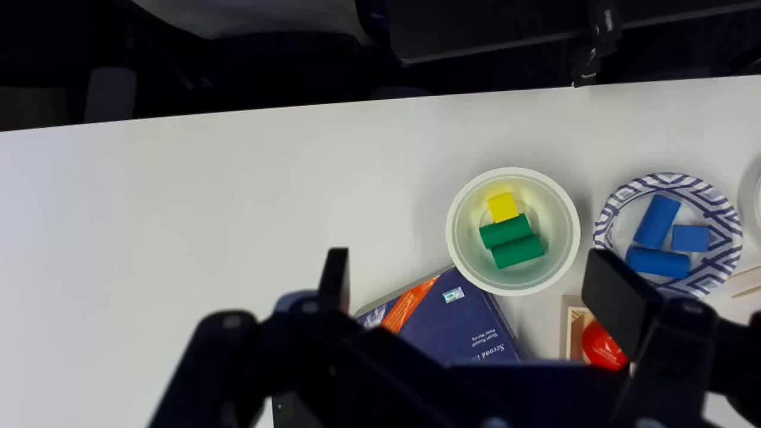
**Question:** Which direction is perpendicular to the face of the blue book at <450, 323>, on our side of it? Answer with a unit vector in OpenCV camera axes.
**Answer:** x=-0.27, y=0.03, z=-0.96

